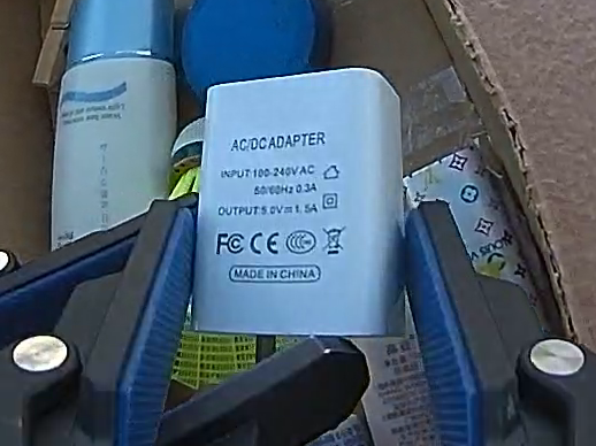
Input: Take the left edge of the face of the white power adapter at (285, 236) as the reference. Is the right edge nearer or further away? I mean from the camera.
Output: Nearer.
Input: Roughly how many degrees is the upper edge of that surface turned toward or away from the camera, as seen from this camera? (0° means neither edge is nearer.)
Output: Away by 2°.
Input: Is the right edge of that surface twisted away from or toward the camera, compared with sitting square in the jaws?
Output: Toward.
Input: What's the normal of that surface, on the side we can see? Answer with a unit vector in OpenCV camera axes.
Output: (-0.40, -0.05, -0.92)
